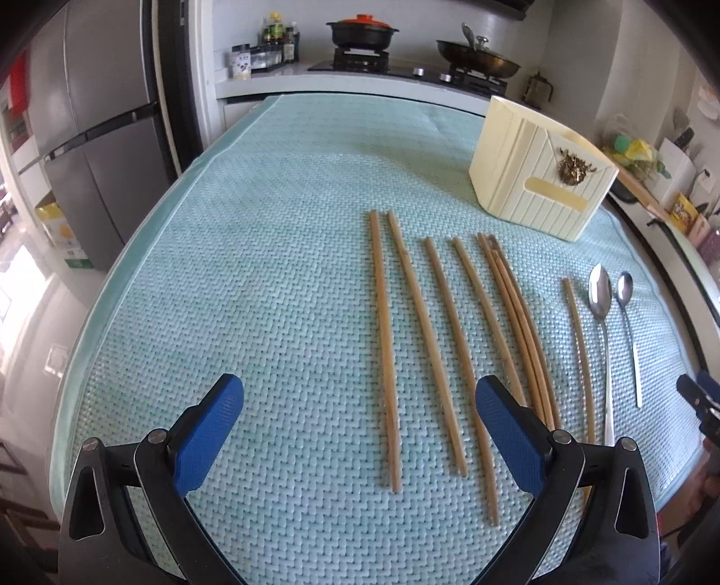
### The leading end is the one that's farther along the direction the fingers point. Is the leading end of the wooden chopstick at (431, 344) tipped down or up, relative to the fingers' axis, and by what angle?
Up by 38°.

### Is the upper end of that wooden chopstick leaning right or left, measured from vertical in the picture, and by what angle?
Left by 16°.

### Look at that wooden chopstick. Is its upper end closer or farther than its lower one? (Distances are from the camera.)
Farther.

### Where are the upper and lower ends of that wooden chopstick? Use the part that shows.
(389, 212) and (464, 477)

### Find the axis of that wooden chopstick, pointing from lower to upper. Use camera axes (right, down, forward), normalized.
(-0.13, -0.78, 0.61)

